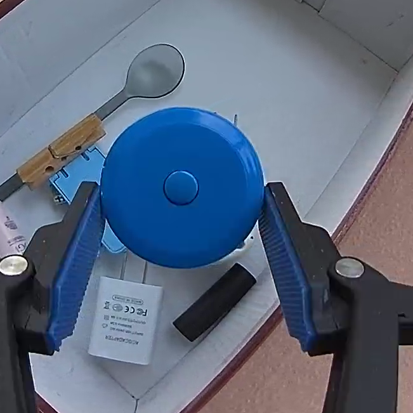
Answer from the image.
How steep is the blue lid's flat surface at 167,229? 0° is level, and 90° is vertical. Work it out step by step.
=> Normal (right, down, forward): (0.04, 0.09, -1.00)
Up: (0.10, -0.19, -0.98)
Result: 16°
